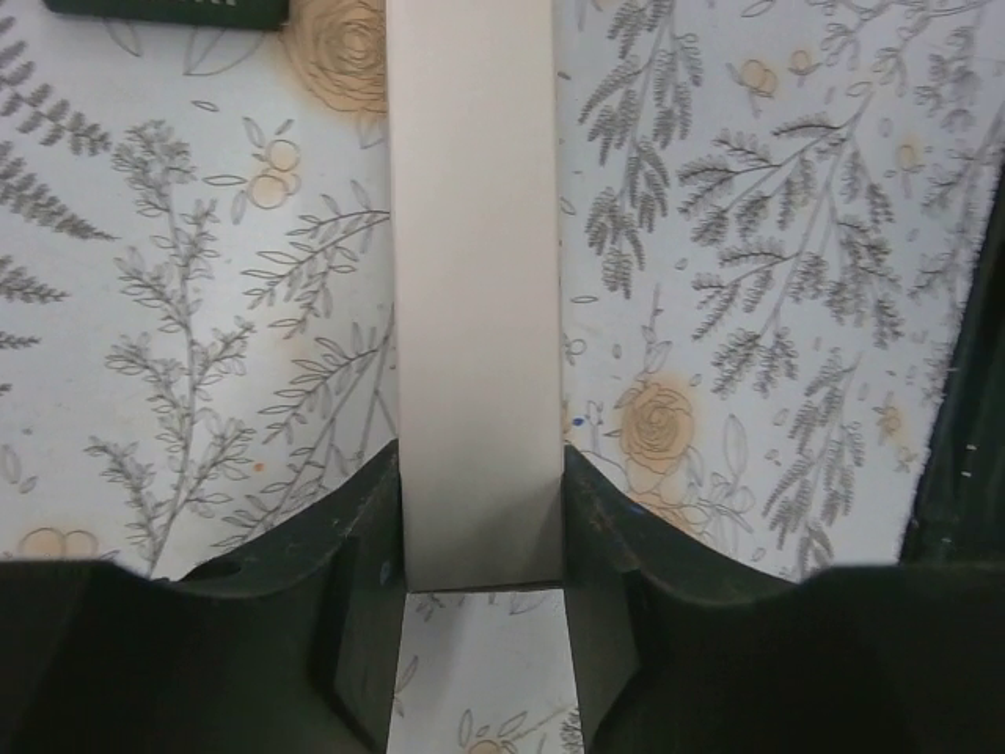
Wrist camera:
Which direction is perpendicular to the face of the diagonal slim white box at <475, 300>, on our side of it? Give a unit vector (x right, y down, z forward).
x=0.10, y=0.04, z=-0.99

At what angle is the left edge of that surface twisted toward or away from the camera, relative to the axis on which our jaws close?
5° toward

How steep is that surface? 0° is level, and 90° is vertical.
12°

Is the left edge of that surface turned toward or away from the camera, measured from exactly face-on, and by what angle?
3° toward

